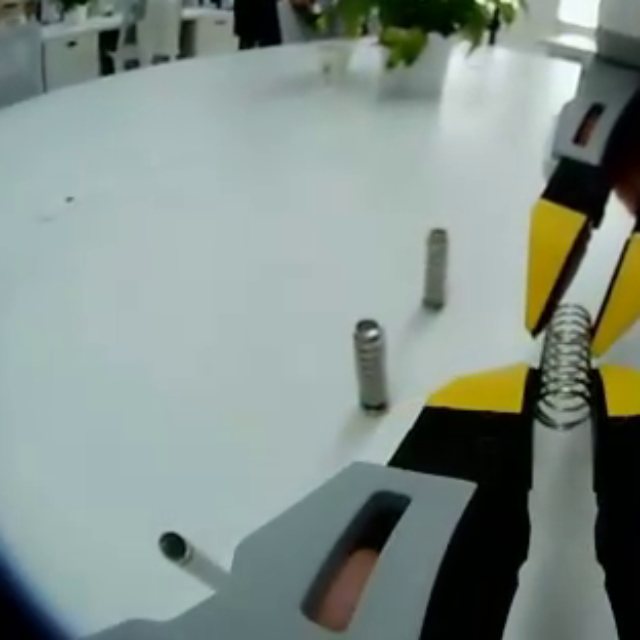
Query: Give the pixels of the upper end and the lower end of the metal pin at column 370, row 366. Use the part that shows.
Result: column 368, row 321 and column 374, row 411
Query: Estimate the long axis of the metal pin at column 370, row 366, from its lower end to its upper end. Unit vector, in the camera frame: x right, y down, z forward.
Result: (-0.06, -0.75, -0.66)
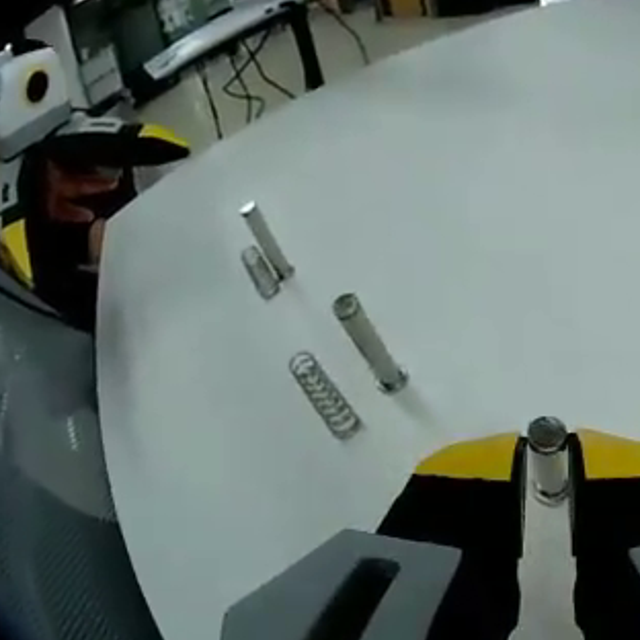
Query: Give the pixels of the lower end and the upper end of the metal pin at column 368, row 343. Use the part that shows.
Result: column 399, row 389 and column 339, row 296
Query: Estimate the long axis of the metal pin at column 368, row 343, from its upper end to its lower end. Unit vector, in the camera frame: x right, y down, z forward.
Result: (0.44, 0.64, 0.63)
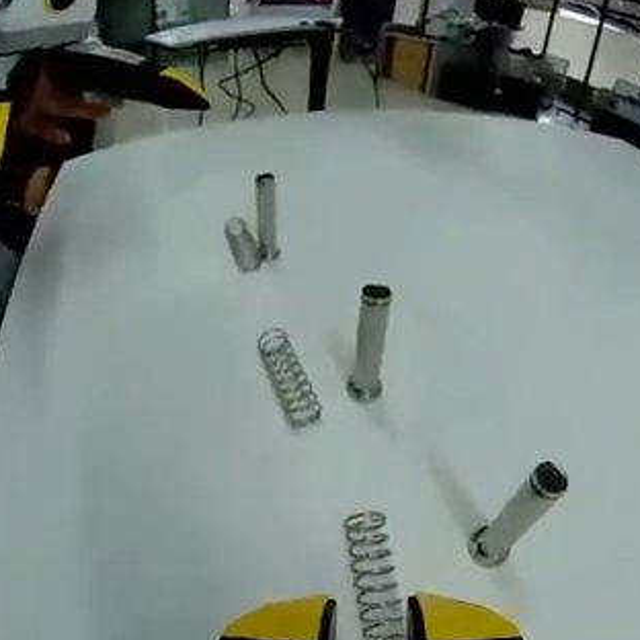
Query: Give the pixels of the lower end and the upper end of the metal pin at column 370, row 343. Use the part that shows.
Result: column 362, row 401 and column 378, row 285
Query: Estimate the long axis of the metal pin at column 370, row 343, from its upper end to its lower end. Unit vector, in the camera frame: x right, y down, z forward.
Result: (-0.02, 0.76, 0.65)
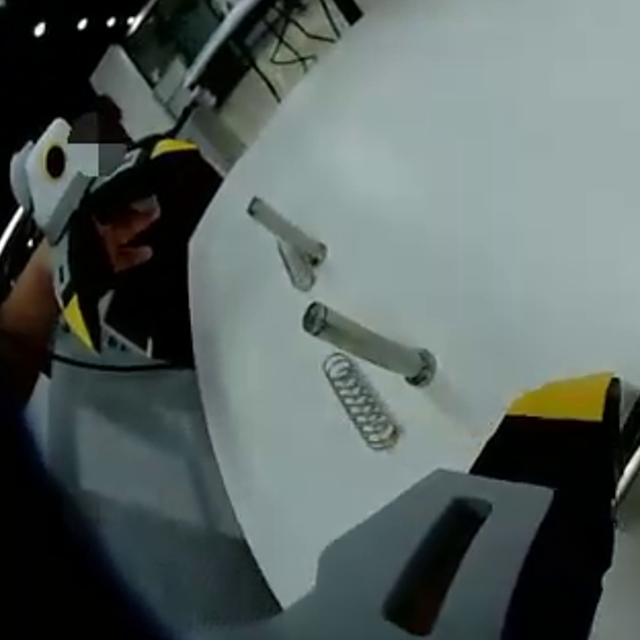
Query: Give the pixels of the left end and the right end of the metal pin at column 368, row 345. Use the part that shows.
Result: column 304, row 313 and column 434, row 373
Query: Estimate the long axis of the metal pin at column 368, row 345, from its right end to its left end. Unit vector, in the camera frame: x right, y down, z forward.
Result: (-0.80, -0.36, -0.48)
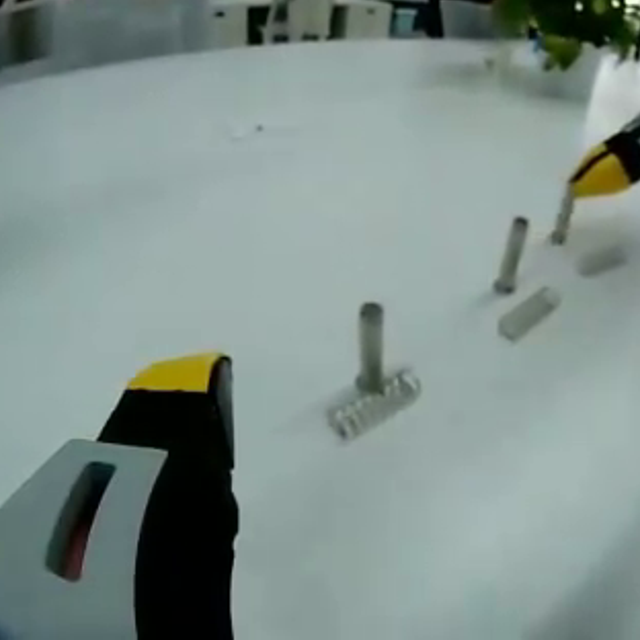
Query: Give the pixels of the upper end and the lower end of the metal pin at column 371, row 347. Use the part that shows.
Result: column 371, row 302 and column 371, row 392
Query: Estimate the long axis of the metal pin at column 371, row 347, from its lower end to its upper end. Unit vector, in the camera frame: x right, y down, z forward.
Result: (-0.05, -0.70, -0.71)
